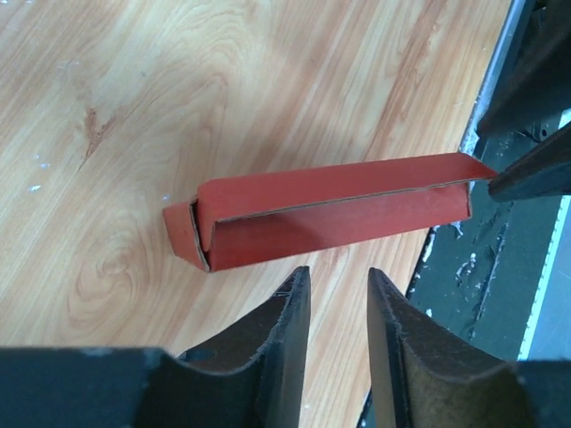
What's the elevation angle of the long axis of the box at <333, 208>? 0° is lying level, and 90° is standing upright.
3 degrees
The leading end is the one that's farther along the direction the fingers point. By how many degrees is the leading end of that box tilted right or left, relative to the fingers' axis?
right by 61 degrees
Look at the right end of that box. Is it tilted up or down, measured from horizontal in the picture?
up
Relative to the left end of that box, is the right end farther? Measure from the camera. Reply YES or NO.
YES
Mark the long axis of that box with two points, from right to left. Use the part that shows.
<497, 178> and <168, 239>
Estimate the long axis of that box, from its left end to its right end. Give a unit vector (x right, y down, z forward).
[0.90, -0.17, 0.40]
